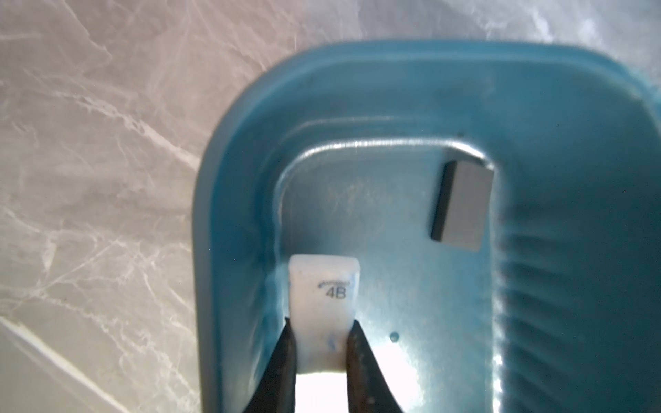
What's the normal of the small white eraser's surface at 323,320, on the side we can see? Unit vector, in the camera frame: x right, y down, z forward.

x=0.02, y=0.20, z=-0.98

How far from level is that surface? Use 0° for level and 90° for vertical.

10 deg

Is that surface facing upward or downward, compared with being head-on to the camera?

Downward

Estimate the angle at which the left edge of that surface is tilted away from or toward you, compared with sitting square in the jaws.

1 deg away from me

